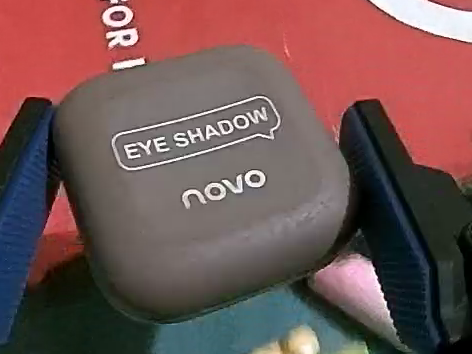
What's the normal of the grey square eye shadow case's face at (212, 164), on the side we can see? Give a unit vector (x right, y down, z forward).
[0.08, -0.39, -0.92]
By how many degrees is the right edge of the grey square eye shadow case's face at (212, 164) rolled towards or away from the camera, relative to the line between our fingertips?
1 degree away
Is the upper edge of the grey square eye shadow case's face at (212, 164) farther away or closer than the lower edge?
farther away
